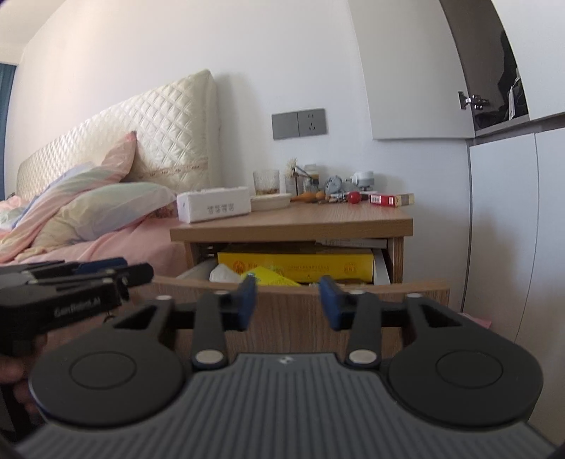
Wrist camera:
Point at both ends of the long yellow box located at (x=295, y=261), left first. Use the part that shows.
(x=217, y=254) and (x=373, y=265)
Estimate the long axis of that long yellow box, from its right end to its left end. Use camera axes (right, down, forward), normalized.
[-0.98, -0.05, 0.19]
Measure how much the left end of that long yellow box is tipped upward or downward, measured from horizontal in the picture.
upward by 4°
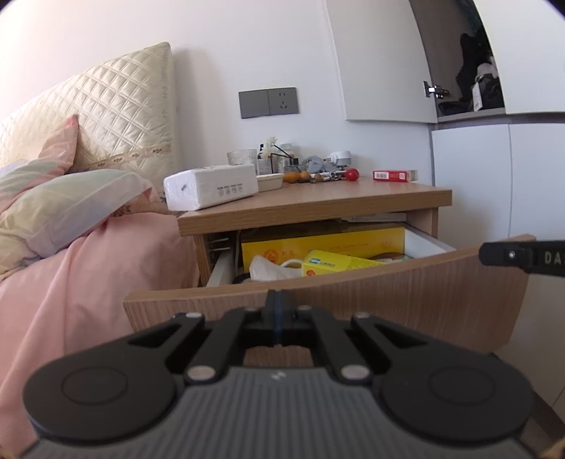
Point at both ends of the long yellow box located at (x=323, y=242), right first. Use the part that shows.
(x=405, y=236) and (x=241, y=248)
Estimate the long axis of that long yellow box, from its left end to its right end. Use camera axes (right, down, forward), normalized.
[0.99, -0.06, 0.15]
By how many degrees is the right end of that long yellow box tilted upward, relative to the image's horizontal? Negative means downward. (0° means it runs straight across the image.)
4
